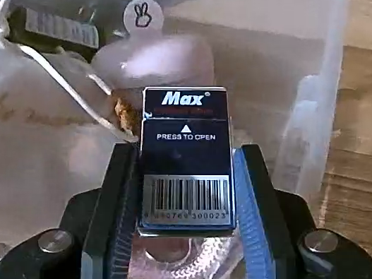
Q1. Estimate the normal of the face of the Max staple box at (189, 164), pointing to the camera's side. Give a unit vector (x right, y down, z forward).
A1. [-0.01, -0.50, -0.87]

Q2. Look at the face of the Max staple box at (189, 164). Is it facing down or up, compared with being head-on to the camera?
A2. Up.

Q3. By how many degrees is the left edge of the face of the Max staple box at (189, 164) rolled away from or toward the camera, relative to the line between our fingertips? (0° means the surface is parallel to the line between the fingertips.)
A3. Away from the camera by 1°.

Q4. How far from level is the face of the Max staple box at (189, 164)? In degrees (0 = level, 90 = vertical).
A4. 7°.

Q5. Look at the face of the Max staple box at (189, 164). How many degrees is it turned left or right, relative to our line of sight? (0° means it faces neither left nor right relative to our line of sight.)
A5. 0°.

